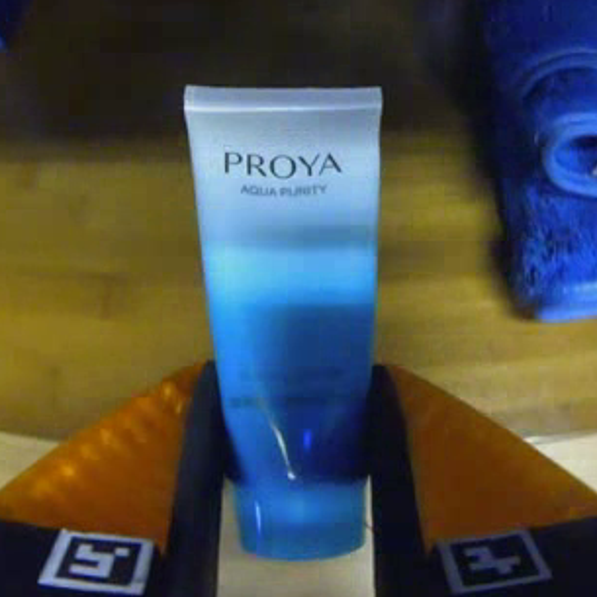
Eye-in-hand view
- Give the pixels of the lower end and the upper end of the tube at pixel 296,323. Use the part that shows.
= 306,558 and 288,84
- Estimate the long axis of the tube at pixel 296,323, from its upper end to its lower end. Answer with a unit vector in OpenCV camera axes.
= [0.03, 0.90, 0.44]
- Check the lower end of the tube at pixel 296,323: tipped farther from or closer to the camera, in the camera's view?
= farther
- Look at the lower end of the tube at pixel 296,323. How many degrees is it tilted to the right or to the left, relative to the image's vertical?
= right by 2 degrees
